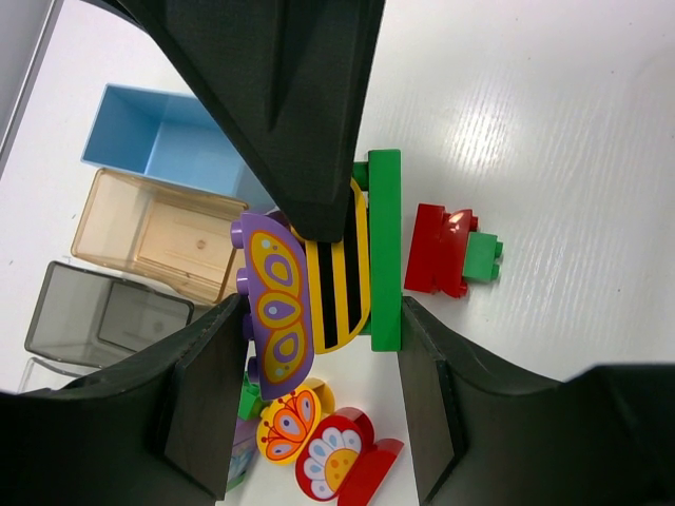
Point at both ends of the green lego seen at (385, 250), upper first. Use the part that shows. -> (384, 150) and (385, 350)
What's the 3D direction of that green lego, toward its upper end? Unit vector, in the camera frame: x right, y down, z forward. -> (-0.02, -0.99, -0.15)
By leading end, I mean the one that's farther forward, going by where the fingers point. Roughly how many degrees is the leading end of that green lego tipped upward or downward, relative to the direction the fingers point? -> Up by 49 deg.
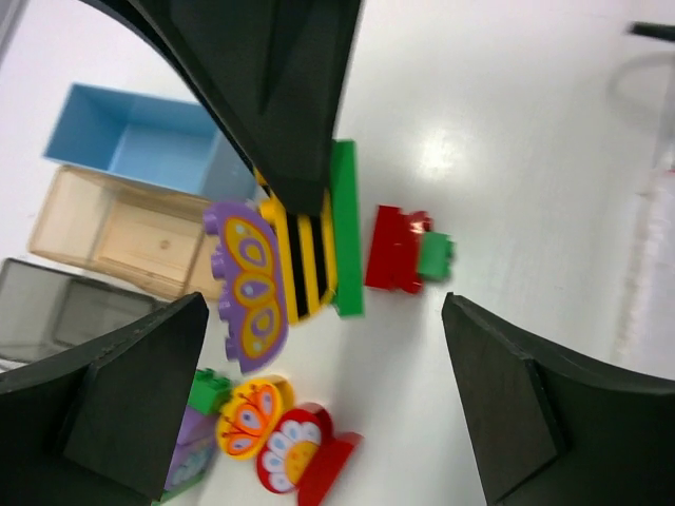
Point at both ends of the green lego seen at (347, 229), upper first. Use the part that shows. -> (343, 140) and (351, 315)
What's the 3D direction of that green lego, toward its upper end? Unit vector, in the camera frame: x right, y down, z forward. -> (-0.05, -0.97, -0.26)
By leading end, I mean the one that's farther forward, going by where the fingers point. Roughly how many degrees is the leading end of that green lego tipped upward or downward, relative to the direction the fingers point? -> Up by 55 deg.
